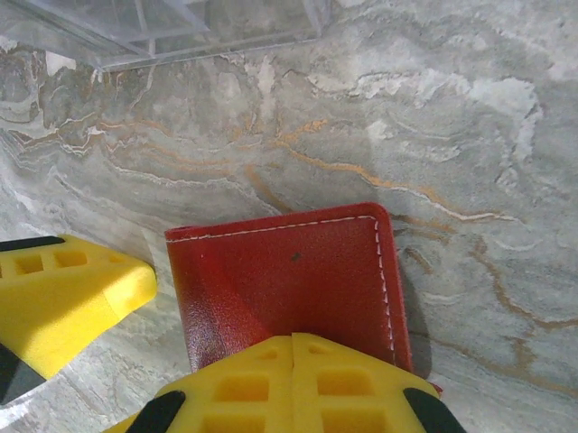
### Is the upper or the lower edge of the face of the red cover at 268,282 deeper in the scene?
The lower edge.

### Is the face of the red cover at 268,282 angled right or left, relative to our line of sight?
Left.

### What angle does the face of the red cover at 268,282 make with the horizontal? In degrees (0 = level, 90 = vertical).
6°.

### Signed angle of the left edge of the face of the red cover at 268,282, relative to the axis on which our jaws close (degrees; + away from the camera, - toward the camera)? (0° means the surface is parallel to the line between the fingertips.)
30

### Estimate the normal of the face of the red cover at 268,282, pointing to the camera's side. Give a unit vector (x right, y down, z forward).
x=-0.50, y=0.12, z=-0.86

